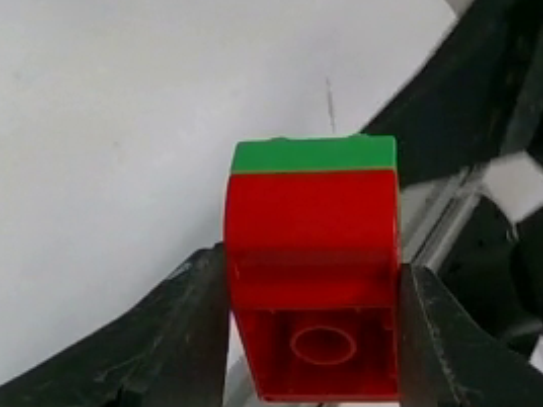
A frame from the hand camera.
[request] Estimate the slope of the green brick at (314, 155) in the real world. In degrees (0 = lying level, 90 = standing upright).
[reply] 46°
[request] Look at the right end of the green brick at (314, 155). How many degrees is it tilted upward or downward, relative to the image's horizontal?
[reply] upward by 3°
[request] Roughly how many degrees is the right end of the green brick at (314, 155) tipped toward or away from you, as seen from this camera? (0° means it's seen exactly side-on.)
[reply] toward me by 6°
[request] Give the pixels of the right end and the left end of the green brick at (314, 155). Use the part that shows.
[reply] (396, 151) and (231, 159)
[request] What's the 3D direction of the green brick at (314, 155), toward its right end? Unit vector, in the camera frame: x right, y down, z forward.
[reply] x=0.99, y=-0.04, z=-0.15
